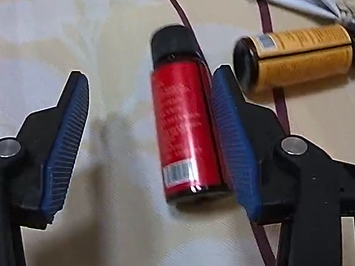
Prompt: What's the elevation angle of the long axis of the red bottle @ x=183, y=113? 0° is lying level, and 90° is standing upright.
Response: 1 degree.

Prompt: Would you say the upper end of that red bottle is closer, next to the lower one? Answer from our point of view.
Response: Nope.

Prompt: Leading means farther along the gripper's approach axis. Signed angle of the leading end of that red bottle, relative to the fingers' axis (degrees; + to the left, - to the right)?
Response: 2

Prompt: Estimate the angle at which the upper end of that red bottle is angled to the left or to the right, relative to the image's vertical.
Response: 5 degrees to the left.

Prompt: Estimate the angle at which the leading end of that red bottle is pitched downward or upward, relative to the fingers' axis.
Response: 30 degrees upward.

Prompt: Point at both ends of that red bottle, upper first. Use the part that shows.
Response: x=174, y=25 and x=190, y=201

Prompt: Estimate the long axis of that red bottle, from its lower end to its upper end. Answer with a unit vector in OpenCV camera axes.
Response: x=-0.07, y=-0.93, z=0.36

